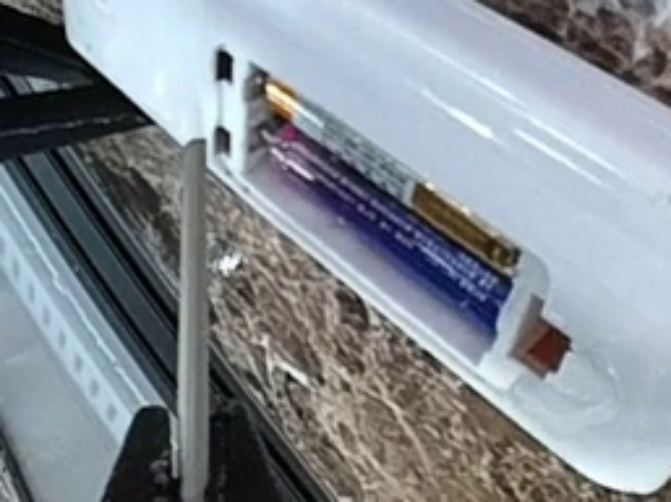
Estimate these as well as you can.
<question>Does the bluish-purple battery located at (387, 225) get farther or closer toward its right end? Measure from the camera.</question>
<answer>closer</answer>
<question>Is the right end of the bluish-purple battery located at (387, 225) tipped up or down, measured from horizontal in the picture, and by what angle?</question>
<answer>down by 37°</answer>
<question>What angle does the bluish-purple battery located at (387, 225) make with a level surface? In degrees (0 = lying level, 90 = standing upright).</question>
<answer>1°</answer>
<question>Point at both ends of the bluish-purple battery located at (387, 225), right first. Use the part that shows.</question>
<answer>(505, 314) and (270, 136)</answer>
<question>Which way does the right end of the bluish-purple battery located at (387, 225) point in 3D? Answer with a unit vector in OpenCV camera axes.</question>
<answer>x=0.70, y=0.57, z=-0.43</answer>
